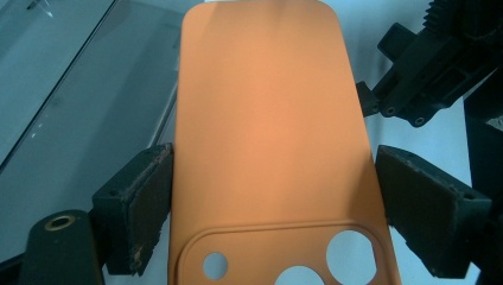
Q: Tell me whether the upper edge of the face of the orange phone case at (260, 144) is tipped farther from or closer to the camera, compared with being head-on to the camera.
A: farther from the camera
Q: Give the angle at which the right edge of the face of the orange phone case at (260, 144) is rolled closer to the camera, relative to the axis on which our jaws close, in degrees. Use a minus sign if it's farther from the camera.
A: -1
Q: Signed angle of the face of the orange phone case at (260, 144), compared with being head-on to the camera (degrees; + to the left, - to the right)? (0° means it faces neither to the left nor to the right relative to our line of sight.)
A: -3
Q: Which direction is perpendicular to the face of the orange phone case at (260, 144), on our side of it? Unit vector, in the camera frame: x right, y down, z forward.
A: [0.02, -0.38, -0.92]
